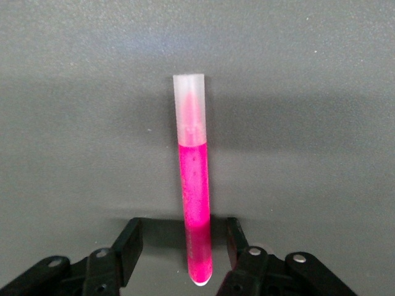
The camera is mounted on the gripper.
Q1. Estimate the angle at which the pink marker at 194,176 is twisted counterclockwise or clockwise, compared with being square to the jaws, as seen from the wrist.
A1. Counterclockwise by 1 degree

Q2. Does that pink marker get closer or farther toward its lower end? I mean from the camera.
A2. Farther

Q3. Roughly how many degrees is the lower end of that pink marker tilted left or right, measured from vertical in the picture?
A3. Right by 3 degrees

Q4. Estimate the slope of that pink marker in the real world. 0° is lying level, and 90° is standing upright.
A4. 2 degrees

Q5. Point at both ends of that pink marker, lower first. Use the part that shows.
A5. 200,285 and 189,74

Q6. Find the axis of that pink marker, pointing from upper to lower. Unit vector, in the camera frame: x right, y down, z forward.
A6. (0.05, 0.96, 0.28)

